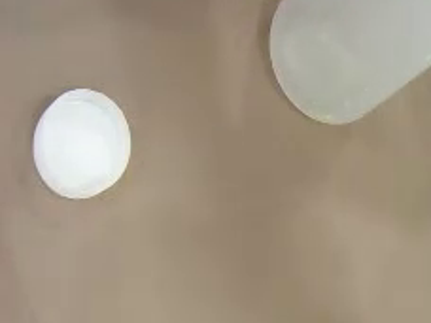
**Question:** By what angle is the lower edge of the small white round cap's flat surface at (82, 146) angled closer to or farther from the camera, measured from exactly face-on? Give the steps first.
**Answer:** Normal (right, down, forward): x=0.63, y=-0.17, z=-0.76
Result: 13 degrees closer

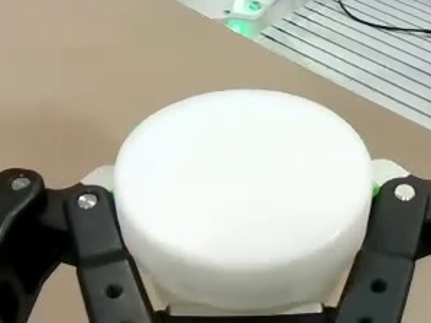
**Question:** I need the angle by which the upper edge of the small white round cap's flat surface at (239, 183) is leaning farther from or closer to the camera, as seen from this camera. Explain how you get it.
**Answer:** Normal (right, down, forward): x=-0.04, y=-0.67, z=-0.74
Result: 40 degrees farther

